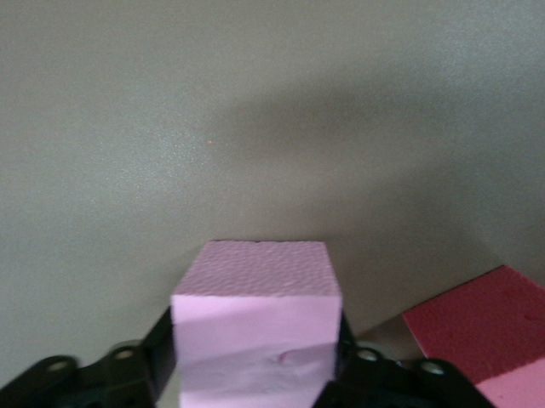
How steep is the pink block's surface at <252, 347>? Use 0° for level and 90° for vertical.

1°

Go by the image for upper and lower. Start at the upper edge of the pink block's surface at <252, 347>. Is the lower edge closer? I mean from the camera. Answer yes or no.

no

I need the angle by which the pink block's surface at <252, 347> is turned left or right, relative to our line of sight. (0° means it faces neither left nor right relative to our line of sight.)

5° left

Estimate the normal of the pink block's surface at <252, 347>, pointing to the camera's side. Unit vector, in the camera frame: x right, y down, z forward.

(-0.02, 0.18, -0.98)

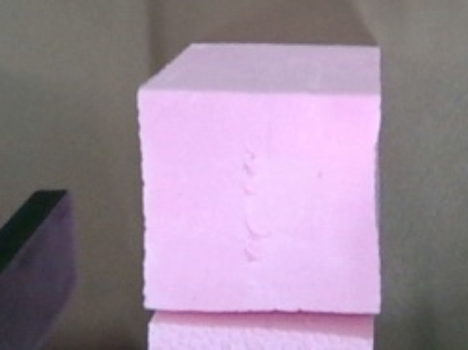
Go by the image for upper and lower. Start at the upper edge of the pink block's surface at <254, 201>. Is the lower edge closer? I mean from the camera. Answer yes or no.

no

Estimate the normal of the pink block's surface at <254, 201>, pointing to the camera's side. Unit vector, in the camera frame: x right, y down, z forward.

(-0.17, 0.36, -0.92)

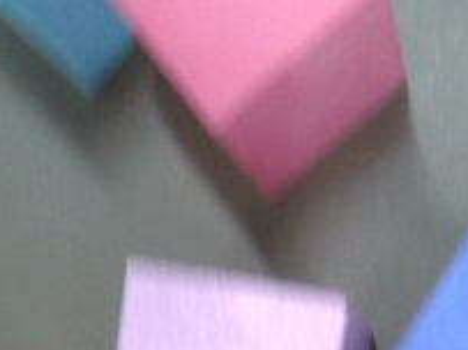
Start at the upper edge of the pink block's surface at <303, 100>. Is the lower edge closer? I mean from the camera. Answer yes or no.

no

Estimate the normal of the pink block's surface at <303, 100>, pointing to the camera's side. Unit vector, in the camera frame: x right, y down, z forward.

(0.58, 0.70, -0.42)

